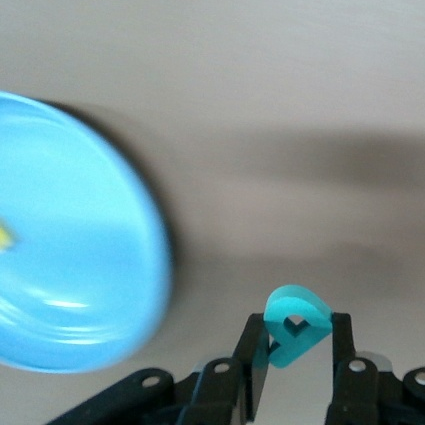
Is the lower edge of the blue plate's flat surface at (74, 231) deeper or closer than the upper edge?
Deeper.
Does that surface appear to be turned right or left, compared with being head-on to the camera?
Left.
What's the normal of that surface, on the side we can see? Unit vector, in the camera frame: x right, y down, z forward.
(-0.40, 0.30, -0.86)
